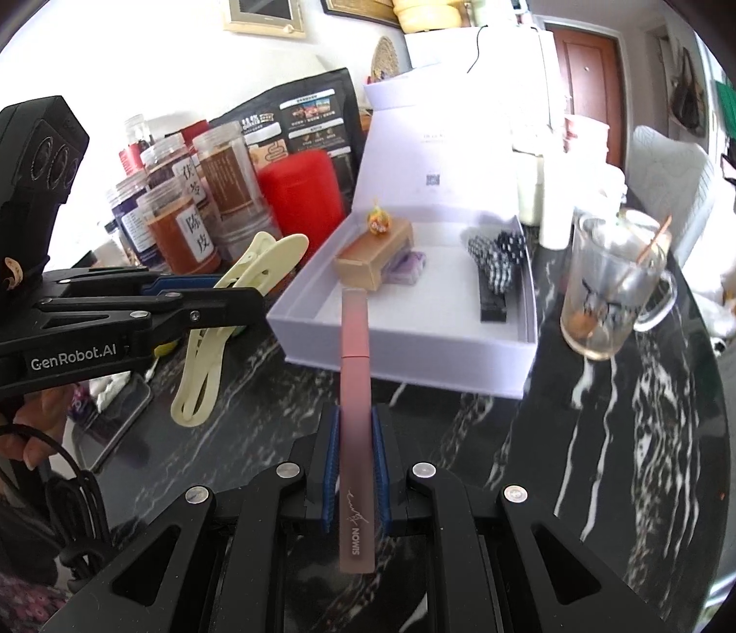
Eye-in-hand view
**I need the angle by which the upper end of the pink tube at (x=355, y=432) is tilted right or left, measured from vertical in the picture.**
1 deg left

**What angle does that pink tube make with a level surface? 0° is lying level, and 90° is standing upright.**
11 deg

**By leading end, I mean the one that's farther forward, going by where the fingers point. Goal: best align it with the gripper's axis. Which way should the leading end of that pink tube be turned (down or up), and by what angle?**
Turn it 41 deg down

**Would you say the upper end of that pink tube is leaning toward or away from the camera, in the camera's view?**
Away from the camera

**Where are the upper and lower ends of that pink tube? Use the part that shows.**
(x=354, y=288) and (x=357, y=573)

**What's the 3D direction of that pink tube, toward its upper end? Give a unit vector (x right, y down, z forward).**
[-0.03, -0.80, 0.60]

